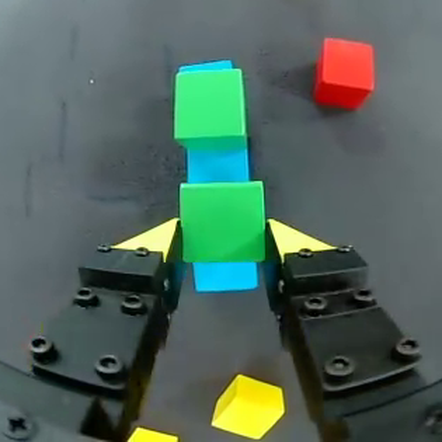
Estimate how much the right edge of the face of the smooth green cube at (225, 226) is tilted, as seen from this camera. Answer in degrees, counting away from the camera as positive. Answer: 1
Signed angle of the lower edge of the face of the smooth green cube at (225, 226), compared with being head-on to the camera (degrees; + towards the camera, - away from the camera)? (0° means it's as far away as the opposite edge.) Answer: 0
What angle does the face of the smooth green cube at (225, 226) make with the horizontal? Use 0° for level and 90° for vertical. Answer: 7°
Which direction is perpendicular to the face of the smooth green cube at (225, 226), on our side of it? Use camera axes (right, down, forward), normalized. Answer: x=0.00, y=-0.01, z=-1.00
